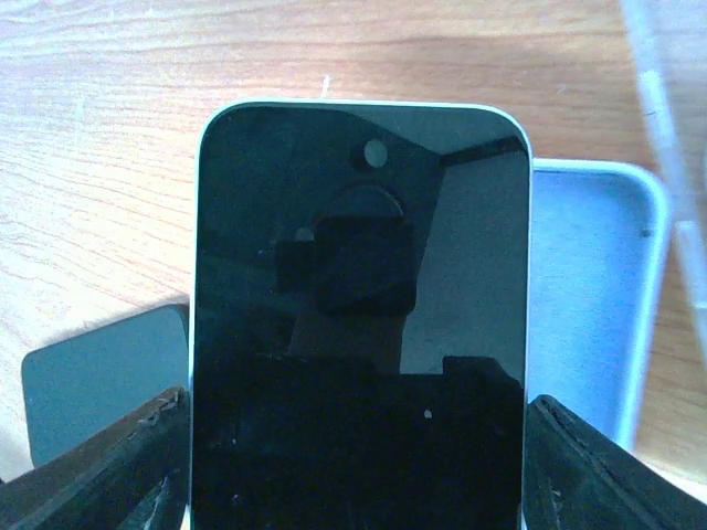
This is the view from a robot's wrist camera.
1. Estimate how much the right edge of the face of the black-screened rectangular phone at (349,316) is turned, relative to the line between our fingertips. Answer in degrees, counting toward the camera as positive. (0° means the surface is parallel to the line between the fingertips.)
-2
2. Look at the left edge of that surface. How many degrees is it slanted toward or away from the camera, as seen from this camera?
1° toward the camera.
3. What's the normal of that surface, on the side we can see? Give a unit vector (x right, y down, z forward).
x=0.02, y=-0.04, z=-1.00
